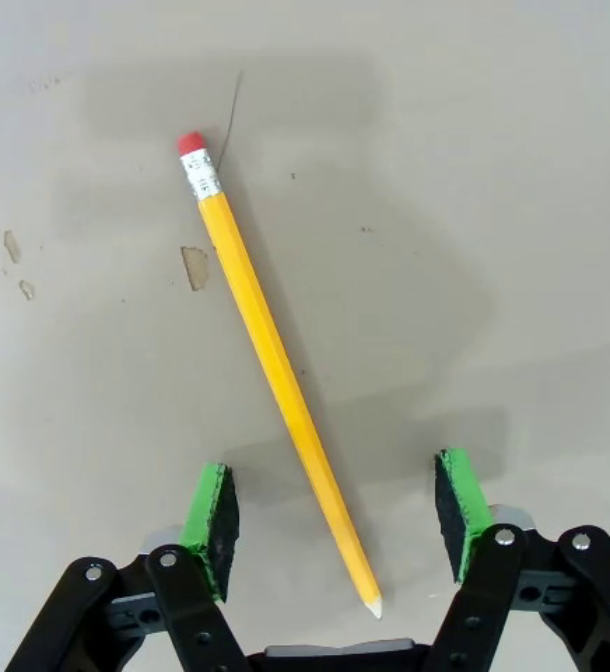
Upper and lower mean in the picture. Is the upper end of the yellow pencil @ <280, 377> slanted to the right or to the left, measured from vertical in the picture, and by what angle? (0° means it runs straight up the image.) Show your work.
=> Ends: upper <188, 134>; lower <379, 618>
Result: left by 22°
